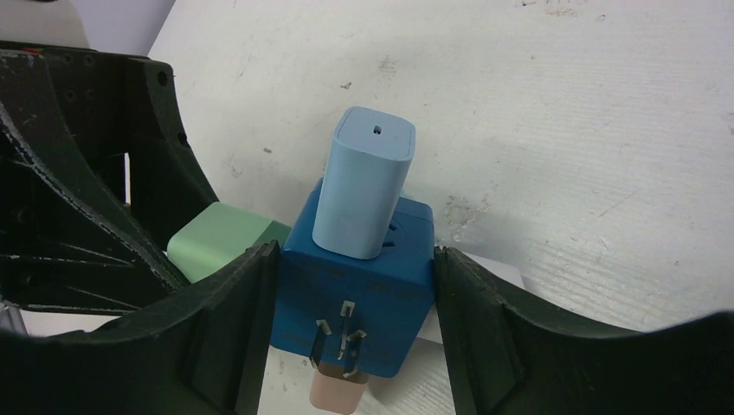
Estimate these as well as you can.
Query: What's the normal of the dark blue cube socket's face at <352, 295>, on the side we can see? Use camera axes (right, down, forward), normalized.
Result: x=-0.15, y=0.47, z=-0.87
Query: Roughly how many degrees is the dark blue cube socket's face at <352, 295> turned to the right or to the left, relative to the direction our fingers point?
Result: To the left by 10°.
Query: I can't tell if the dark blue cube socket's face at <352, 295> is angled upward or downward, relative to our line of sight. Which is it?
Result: Downward.
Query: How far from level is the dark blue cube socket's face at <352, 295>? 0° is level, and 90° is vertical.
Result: 51°.
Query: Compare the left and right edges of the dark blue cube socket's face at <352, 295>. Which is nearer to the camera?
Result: The right edge.
